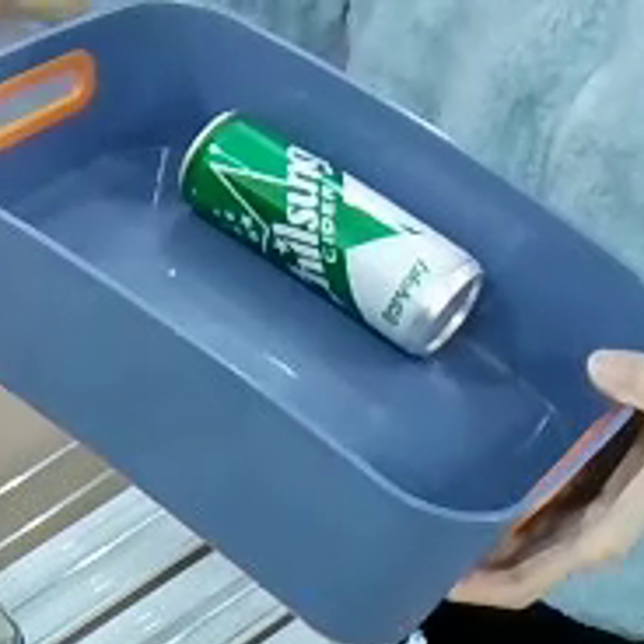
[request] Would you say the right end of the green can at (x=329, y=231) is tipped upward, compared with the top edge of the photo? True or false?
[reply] False.
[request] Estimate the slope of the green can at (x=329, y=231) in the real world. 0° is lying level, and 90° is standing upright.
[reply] 2 degrees.
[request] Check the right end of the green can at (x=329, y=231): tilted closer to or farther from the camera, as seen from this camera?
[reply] Closer to the camera.
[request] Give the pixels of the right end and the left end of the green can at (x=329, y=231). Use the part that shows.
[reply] (x=463, y=323) and (x=191, y=145)
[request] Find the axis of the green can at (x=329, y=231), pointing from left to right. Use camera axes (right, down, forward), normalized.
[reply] (0.76, 0.54, -0.36)
